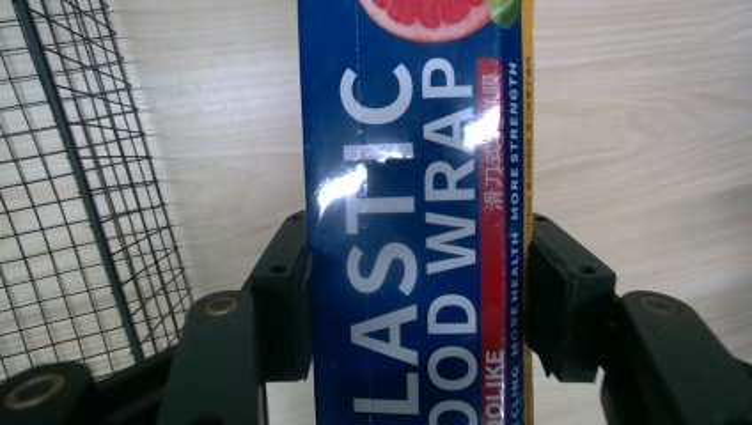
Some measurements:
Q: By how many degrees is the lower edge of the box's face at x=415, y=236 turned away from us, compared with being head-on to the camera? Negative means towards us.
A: 8
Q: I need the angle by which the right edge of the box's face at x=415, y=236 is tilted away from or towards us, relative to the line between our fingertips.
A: Towards by 4 degrees.
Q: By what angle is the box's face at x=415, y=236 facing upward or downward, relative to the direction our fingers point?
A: Up by 13 degrees.
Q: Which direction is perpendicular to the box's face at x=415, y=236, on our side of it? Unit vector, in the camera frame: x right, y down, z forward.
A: [-0.07, 0.07, -0.99]
